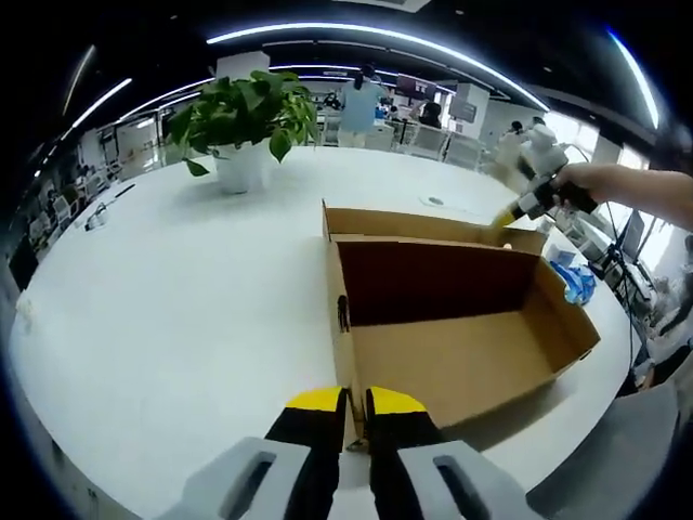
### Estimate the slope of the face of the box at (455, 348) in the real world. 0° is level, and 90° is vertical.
1 degree

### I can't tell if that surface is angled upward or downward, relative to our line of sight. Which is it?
upward

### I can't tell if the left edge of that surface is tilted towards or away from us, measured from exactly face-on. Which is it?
towards us

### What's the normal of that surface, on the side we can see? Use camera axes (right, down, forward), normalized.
x=0.09, y=-0.76, z=-0.64

